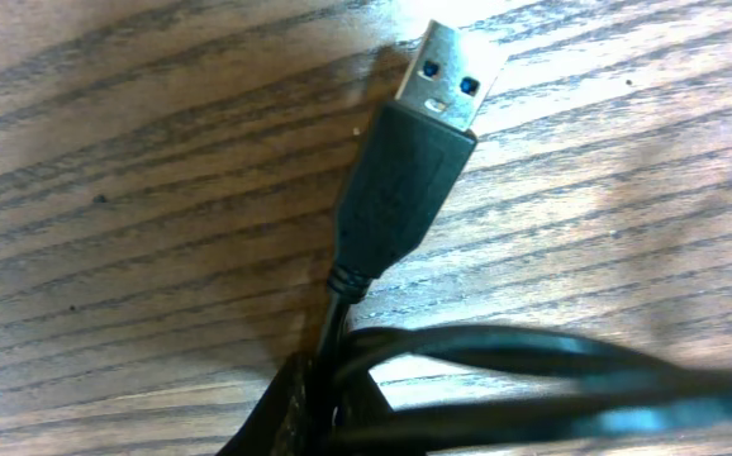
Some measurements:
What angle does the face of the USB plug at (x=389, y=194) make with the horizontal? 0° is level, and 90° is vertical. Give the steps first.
Normal (right, down, forward): x=-0.08, y=0.34, z=-0.94
Up: x=0.14, y=0.34, z=-0.93
Result: 13 degrees
